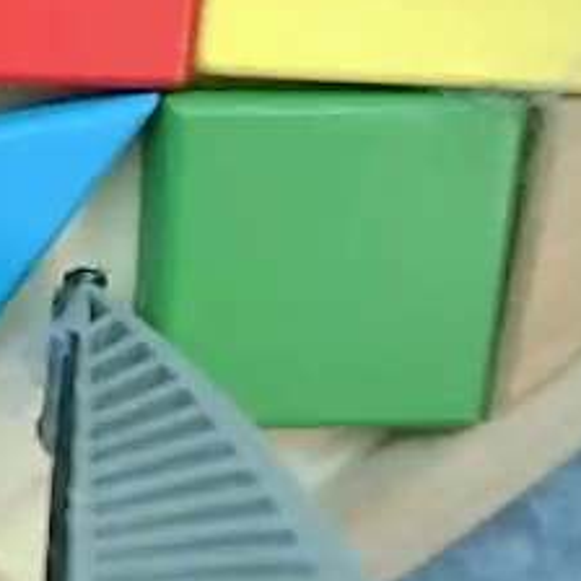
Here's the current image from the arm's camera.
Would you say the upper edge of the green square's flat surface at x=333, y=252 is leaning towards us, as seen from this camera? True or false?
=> True.
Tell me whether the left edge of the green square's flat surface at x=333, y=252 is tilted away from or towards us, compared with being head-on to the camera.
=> Towards us.
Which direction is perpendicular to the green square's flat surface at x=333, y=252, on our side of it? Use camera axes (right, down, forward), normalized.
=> (0.32, 0.38, -0.87)
